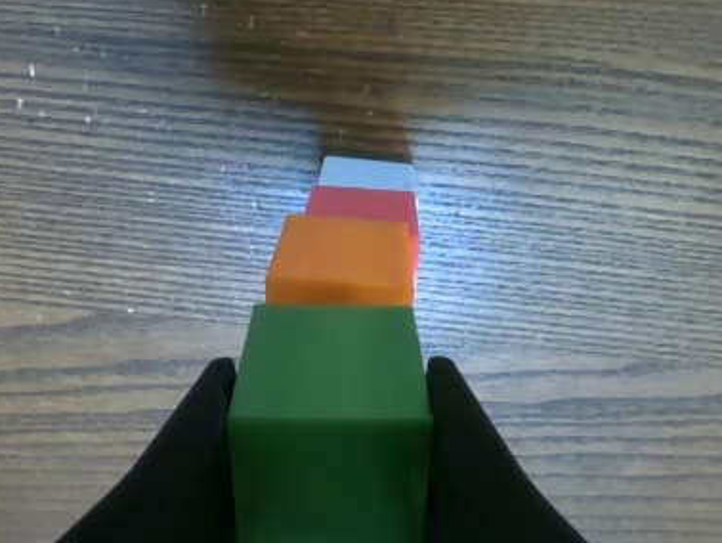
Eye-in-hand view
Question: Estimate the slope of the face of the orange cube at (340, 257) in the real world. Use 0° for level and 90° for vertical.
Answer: 83 deg

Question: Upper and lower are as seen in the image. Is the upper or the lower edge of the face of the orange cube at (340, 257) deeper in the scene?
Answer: upper

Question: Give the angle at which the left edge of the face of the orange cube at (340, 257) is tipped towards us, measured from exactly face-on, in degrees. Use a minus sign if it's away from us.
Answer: 5

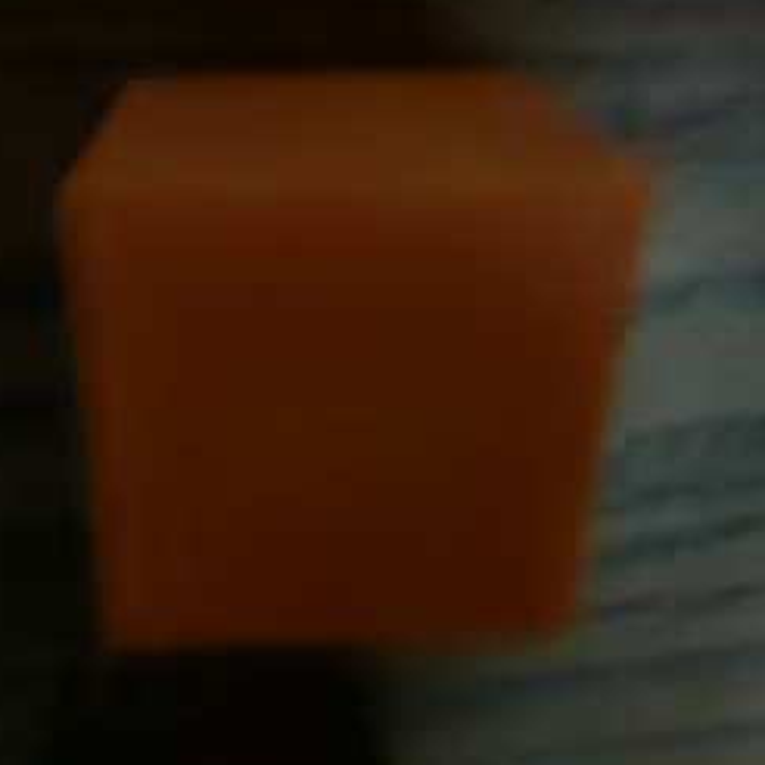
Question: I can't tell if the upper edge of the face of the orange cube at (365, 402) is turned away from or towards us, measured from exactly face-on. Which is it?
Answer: towards

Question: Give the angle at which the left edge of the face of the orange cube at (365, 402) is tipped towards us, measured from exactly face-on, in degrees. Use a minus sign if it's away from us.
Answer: 5

